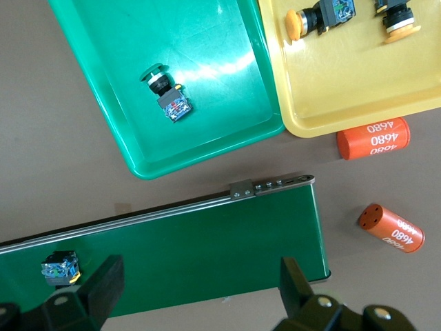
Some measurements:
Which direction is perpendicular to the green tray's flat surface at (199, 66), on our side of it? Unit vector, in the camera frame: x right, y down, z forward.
[-0.06, 0.27, -0.96]
